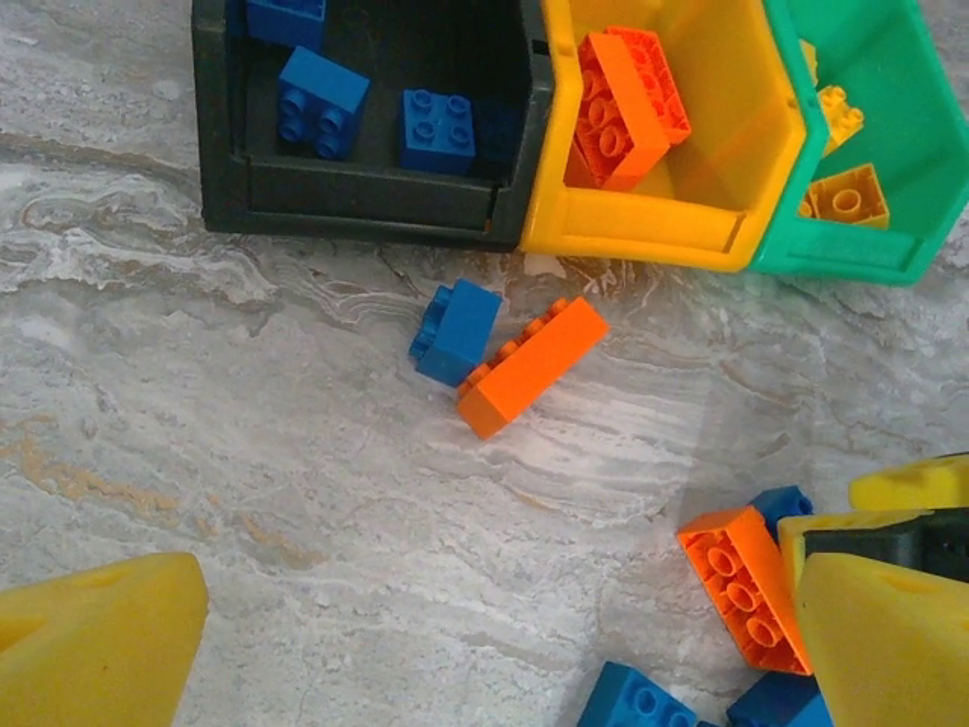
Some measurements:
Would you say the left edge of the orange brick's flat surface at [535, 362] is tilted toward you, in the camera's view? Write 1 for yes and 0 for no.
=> 1
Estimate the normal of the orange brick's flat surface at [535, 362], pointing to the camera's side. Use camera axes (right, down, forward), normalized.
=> (0.32, -0.31, -0.90)
